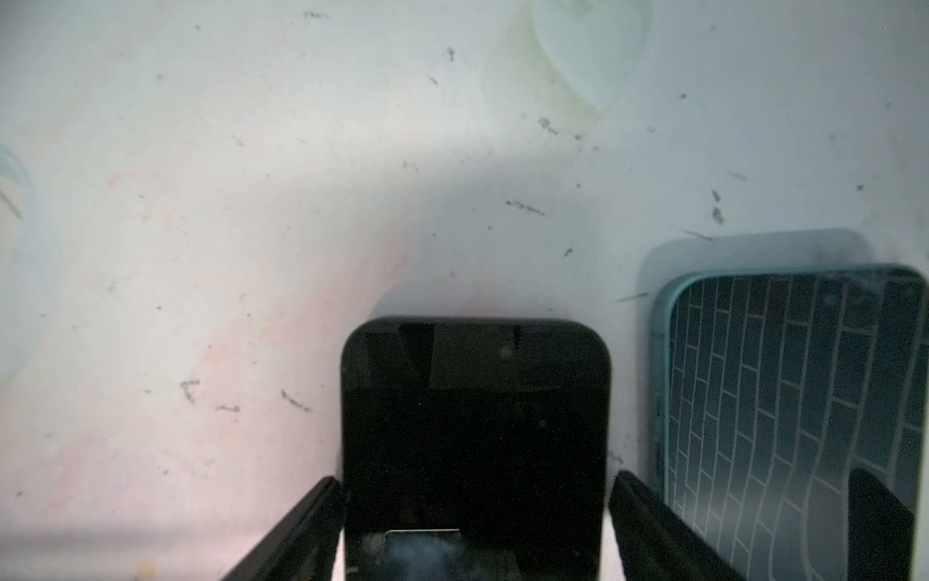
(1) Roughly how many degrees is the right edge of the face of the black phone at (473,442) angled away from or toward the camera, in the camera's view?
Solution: 2° away
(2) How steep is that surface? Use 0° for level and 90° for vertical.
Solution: 0°
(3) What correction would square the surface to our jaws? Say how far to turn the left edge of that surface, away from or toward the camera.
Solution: turn it 1° away from the camera
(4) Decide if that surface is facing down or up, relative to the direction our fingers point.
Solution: up
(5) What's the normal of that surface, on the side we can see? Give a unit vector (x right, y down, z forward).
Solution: x=0.00, y=0.02, z=-1.00
